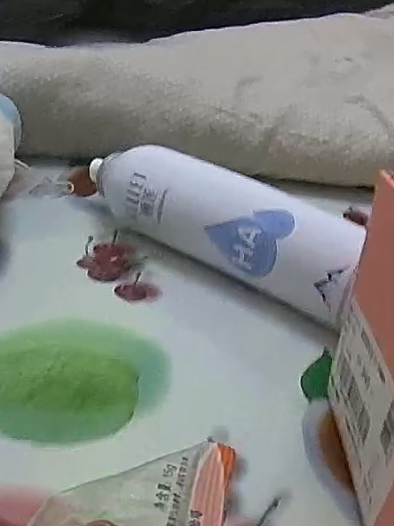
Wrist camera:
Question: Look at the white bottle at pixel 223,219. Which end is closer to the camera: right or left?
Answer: right

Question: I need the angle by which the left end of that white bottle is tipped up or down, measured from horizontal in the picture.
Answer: 25° up

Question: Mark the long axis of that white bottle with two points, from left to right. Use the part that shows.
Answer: 91,164 and 351,284

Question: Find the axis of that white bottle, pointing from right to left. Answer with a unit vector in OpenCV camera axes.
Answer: x=-0.80, y=-0.40, z=0.45

